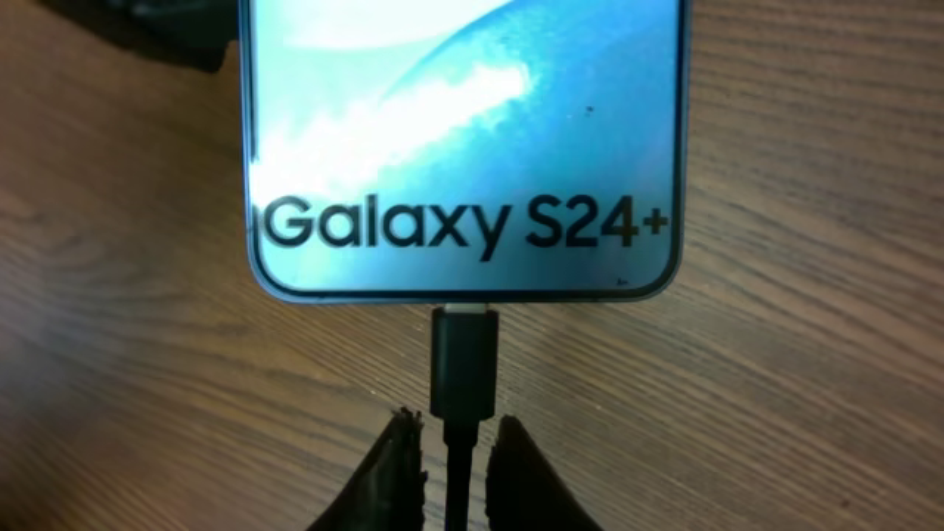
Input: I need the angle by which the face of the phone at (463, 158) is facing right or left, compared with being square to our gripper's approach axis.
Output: 1 degree left
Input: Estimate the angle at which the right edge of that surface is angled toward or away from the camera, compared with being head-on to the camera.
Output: 1 degree toward the camera
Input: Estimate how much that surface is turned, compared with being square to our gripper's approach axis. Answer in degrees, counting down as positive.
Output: -20
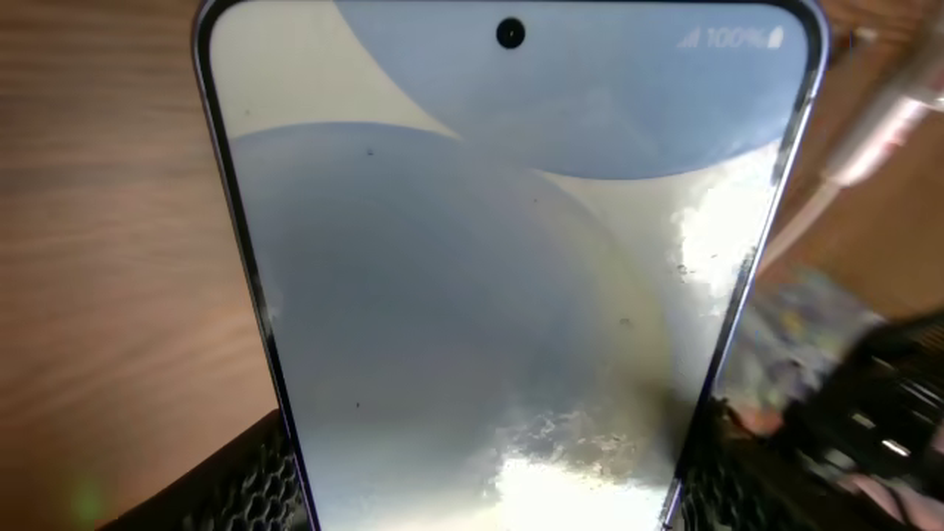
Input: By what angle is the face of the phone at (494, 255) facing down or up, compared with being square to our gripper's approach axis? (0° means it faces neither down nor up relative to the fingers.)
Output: 0 degrees
